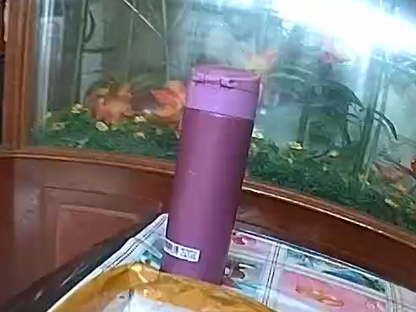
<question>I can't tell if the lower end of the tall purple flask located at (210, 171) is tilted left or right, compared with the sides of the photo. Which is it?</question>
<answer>left</answer>
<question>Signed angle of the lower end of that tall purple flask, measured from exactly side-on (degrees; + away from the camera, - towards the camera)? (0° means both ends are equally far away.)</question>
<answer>8</answer>
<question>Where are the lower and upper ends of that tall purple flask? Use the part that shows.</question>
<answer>(188, 278) and (229, 67)</answer>
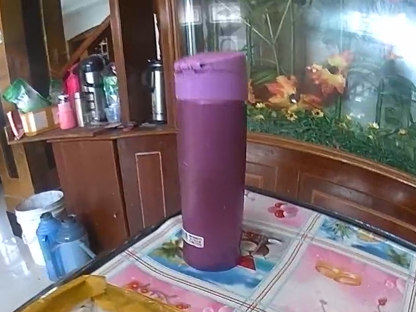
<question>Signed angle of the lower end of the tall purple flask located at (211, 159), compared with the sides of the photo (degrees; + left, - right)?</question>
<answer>0</answer>
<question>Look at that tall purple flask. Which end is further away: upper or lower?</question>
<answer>lower</answer>
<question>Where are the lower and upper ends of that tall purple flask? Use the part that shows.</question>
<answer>(209, 270) and (209, 51)</answer>
